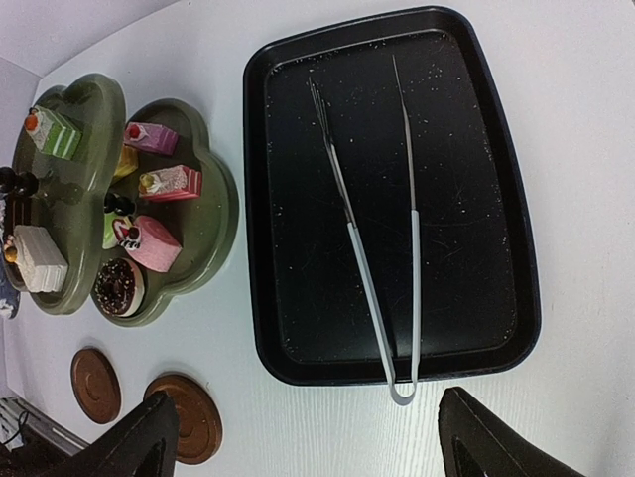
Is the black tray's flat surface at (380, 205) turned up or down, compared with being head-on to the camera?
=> Up
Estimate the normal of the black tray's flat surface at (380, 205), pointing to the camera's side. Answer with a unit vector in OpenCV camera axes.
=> x=-0.30, y=-0.12, z=-0.95
